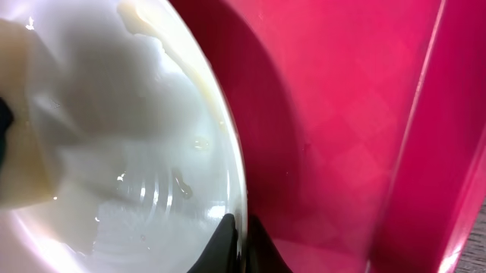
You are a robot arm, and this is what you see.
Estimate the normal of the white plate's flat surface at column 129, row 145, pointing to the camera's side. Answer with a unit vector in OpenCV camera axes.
[-0.28, 0.22, -0.93]

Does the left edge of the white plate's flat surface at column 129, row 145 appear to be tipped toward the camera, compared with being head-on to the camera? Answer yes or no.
No

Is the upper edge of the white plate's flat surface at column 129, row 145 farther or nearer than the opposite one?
Nearer

